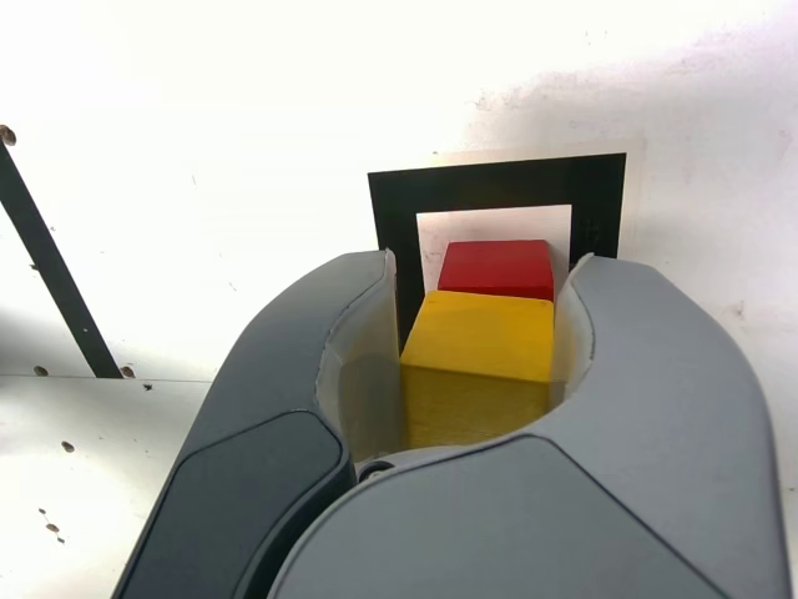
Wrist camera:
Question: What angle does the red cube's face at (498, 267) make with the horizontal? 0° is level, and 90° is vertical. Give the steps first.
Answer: Normal (right, down, forward): (-0.12, -0.85, -0.51)
Up: (-0.19, 0.49, -0.85)
Result: 88 degrees.

